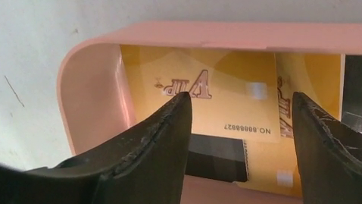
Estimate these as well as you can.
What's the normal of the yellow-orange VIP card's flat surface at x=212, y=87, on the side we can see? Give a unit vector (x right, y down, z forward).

x=-0.45, y=0.45, z=-0.77

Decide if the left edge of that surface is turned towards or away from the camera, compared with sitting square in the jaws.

Away from the camera

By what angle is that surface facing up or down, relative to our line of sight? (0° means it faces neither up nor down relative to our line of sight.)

Down by 27 deg

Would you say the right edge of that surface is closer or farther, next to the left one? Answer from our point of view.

Closer

